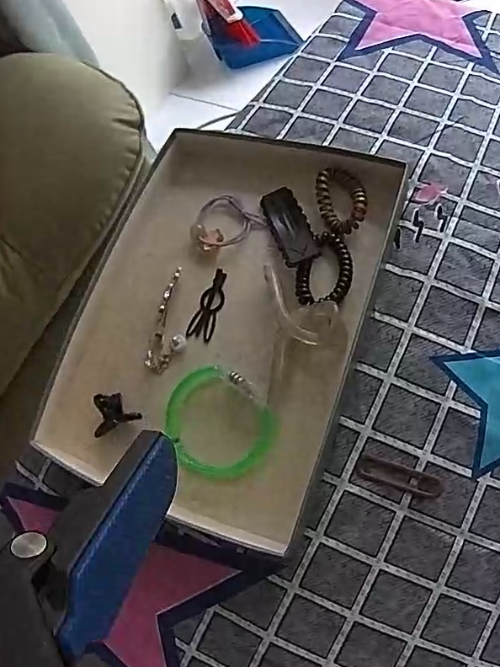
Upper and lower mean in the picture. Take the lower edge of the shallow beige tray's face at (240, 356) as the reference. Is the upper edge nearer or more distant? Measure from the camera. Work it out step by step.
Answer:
Normal (right, down, forward): x=-0.25, y=-0.34, z=-0.91
Result: more distant
